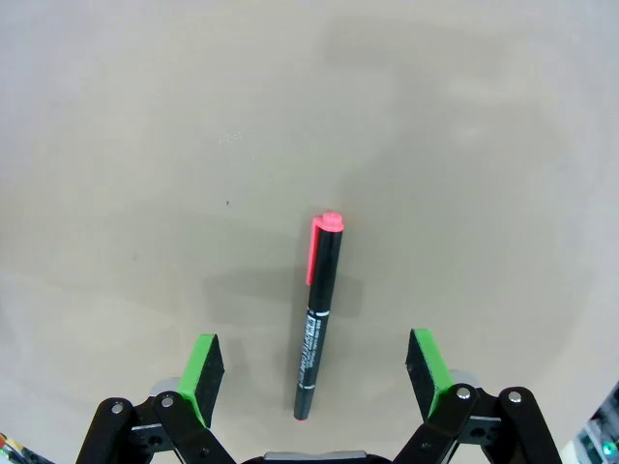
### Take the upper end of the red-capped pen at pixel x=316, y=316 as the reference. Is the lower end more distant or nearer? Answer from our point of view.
more distant

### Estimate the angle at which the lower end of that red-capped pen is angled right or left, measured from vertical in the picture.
left by 8 deg

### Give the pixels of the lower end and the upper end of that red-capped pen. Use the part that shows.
x=301, y=420 and x=330, y=212

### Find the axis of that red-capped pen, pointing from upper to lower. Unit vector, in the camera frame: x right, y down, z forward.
(-0.10, 0.92, 0.37)

